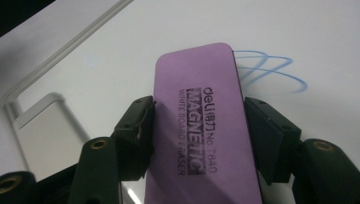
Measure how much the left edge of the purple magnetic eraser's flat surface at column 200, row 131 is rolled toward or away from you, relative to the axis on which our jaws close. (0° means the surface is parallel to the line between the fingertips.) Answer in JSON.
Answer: {"direction": "away", "degrees": 15}
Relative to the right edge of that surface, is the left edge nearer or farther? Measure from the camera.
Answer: farther
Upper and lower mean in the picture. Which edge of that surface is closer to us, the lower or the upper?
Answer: the lower edge
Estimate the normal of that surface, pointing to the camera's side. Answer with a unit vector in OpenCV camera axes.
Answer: (-0.25, -0.43, -0.87)
